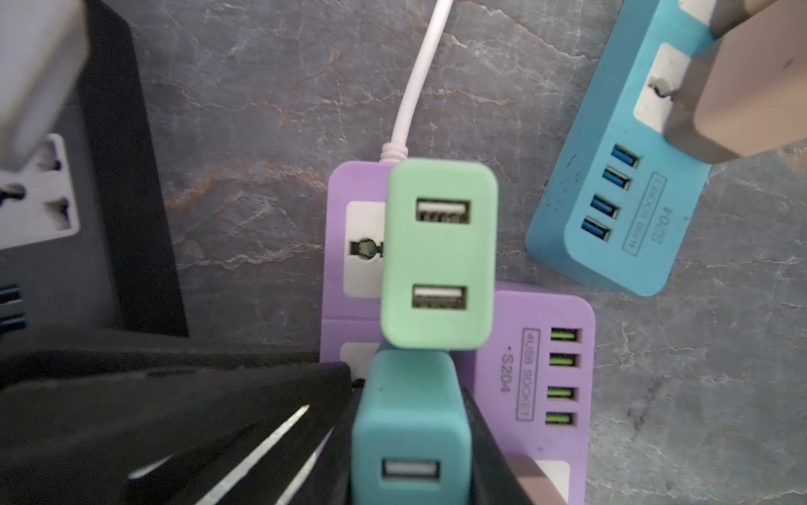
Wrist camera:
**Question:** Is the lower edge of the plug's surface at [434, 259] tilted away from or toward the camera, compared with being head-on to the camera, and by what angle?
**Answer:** 3 degrees away

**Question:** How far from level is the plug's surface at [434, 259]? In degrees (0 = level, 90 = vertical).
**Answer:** 1 degree

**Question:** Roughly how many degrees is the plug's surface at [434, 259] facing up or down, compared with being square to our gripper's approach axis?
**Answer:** 27 degrees up

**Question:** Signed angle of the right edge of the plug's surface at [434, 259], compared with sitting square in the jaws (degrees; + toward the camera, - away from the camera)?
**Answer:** -3

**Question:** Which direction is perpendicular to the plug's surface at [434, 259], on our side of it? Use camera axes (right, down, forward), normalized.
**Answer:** (0.06, 0.03, -1.00)

